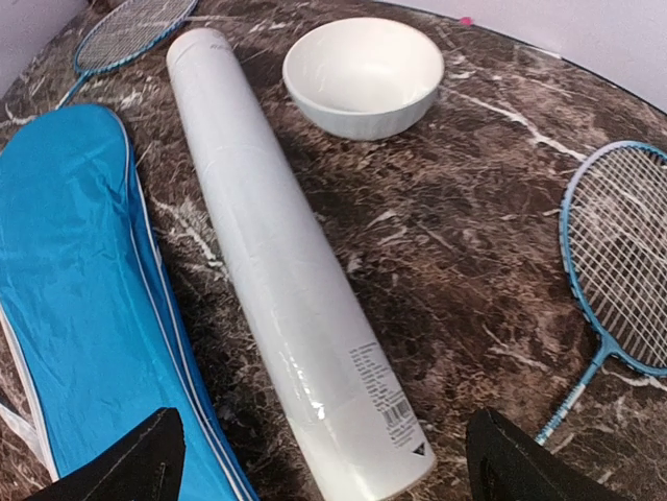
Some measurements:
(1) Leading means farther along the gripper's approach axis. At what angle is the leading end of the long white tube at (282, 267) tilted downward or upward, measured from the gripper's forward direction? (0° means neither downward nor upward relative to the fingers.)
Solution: Up by 41°.
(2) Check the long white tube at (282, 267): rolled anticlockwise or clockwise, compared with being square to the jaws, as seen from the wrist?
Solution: Anticlockwise.
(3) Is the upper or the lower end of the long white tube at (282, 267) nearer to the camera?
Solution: Lower.
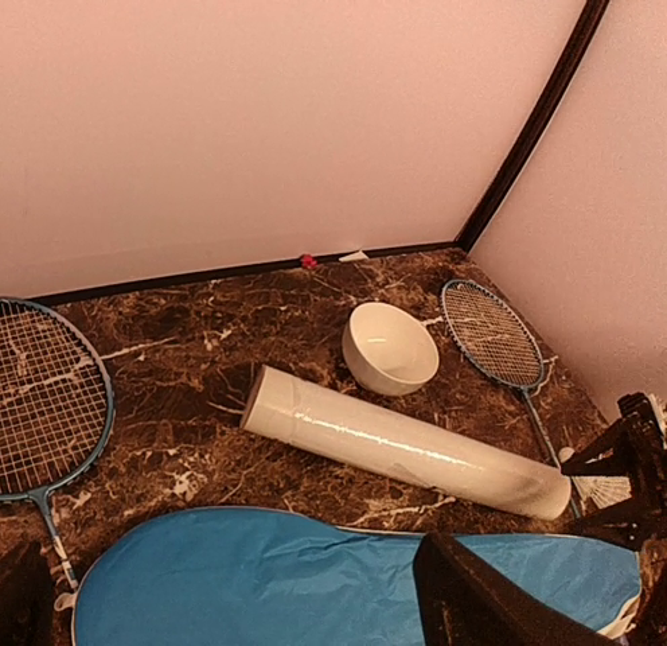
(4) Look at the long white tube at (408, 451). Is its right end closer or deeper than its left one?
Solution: Deeper.
